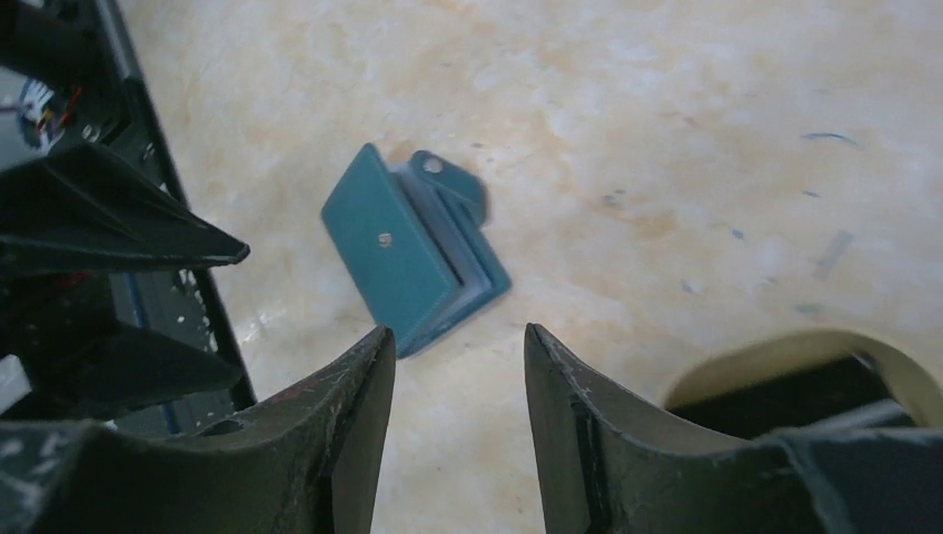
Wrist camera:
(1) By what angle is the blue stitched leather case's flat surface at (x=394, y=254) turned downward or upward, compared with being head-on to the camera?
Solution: downward by 10 degrees
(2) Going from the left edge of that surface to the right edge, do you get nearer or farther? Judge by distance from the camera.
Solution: nearer
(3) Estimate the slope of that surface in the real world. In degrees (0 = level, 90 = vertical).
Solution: 24 degrees
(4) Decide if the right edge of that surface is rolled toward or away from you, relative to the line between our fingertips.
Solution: toward me
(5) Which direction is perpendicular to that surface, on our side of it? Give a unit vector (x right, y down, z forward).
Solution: (-0.65, 0.13, -0.75)
